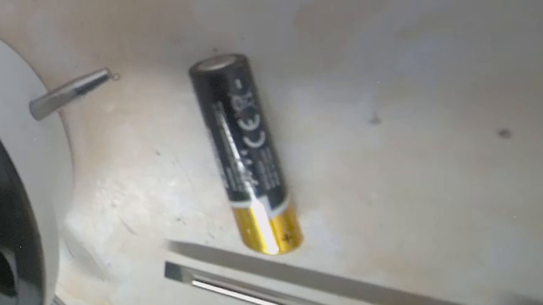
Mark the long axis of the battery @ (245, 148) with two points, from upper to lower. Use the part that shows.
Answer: (217, 55) and (276, 254)
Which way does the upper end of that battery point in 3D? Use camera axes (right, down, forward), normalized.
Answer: x=-0.17, y=-0.88, z=-0.44
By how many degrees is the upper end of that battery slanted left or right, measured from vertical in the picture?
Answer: 16 degrees left
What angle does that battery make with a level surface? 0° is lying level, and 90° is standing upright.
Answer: 0 degrees
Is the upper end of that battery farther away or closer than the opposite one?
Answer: Closer
